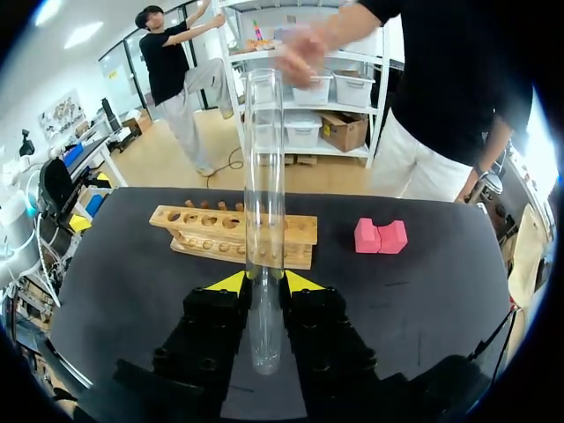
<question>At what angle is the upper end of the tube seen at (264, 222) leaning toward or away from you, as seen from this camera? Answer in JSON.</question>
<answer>{"direction": "none", "degrees": 0}</answer>
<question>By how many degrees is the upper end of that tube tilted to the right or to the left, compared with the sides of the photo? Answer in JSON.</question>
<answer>{"direction": "none", "degrees": 0}</answer>
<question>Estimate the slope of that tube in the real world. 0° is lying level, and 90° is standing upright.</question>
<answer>36 degrees</answer>
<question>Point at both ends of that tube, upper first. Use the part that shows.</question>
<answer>(265, 69) and (267, 374)</answer>
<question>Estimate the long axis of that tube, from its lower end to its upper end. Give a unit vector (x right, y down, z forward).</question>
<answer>(-0.01, -1.00, 0.06)</answer>
